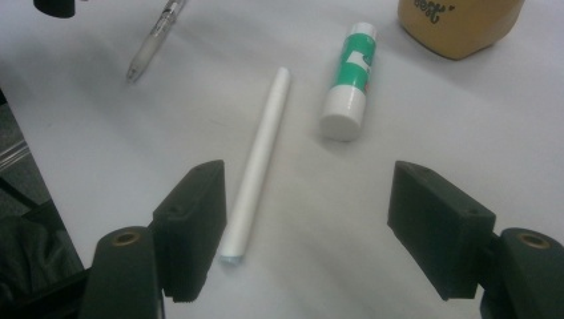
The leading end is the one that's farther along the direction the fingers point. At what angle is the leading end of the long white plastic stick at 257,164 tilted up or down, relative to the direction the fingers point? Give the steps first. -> Ends: upper 285,68; lower 229,263
Axis, lower to upper (right, down, forward): [0.21, -0.85, 0.49]
Fingers: [-0.01, -0.31, 0.95]
Result: up by 42 degrees
